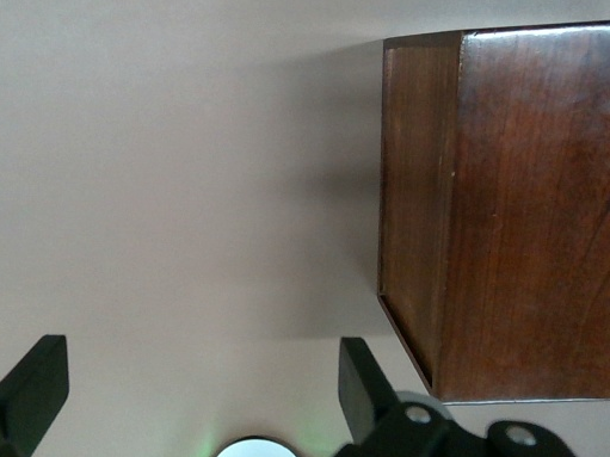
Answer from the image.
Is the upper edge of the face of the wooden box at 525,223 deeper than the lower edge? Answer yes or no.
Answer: no
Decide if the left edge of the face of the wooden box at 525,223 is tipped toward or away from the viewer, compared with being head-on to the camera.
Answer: toward
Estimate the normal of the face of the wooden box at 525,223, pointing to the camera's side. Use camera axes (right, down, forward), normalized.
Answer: [0.11, 0.36, -0.93]
